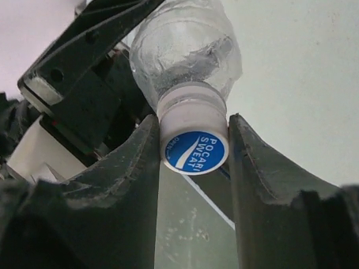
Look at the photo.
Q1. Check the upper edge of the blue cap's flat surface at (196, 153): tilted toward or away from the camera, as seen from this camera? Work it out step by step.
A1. Normal (right, down, forward): [0.01, 0.64, -0.76]
Result: toward

